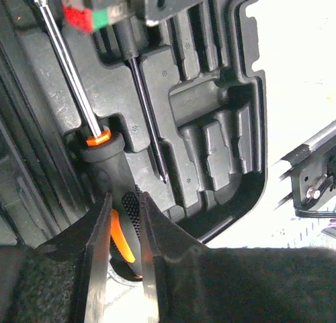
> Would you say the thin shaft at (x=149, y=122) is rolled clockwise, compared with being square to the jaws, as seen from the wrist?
No
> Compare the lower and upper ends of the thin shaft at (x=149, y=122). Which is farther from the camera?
The lower end
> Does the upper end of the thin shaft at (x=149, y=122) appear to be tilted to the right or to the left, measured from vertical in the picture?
To the left
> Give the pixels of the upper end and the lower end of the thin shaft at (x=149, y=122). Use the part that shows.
(x=133, y=57) and (x=165, y=182)
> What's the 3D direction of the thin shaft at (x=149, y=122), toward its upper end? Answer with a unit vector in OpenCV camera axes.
x=-0.20, y=-0.83, z=-0.52
